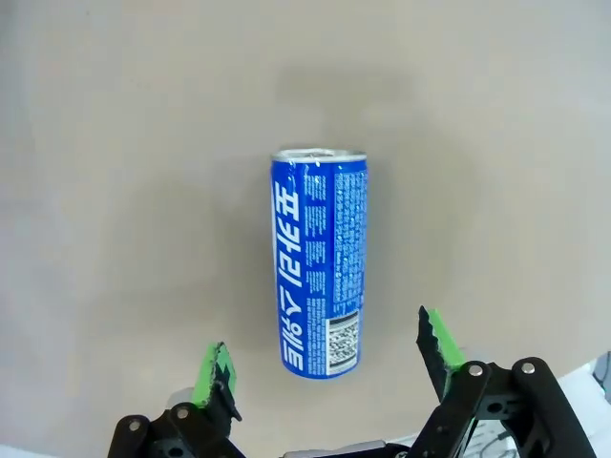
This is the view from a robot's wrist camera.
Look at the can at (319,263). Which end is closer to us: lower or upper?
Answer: Upper
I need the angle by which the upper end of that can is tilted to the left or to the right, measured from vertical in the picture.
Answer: Left by 3°
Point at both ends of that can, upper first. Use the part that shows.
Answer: (312,148) and (325,377)
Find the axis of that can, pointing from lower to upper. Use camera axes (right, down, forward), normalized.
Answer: x=-0.07, y=-0.95, z=-0.32
